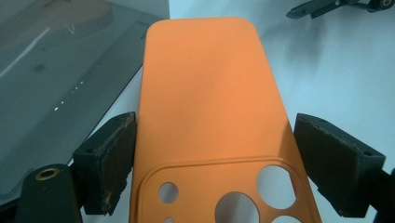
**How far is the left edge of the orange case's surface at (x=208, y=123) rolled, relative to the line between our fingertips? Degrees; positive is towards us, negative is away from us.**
0

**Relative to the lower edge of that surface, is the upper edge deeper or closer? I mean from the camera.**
Deeper.

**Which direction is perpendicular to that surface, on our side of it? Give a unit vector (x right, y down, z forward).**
x=-0.01, y=-0.48, z=-0.87

